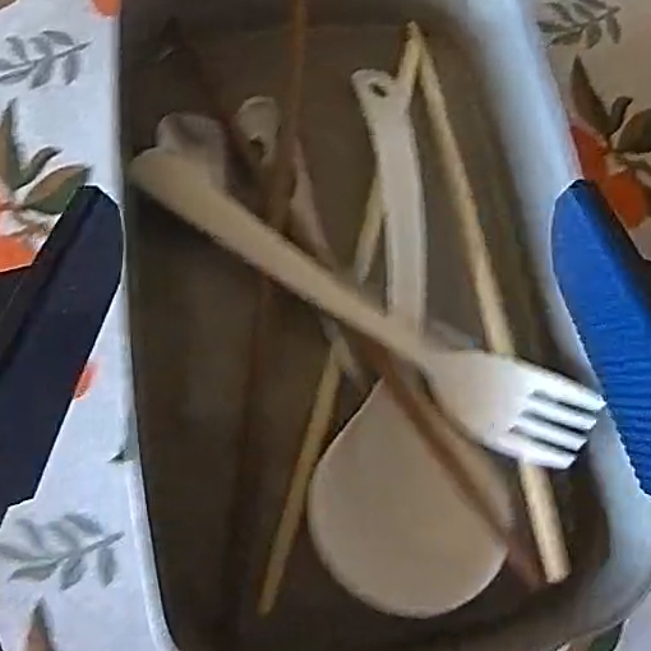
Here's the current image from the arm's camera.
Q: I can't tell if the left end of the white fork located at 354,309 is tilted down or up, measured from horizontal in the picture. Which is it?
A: up
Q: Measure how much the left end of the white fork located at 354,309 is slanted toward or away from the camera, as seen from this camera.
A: away from the camera by 1°
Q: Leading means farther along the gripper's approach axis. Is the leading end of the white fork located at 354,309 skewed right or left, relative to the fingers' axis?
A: left
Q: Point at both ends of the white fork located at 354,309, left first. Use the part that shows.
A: 137,152 and 581,448
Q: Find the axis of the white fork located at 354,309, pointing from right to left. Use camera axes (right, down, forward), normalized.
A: x=-0.82, y=-0.57, z=0.03
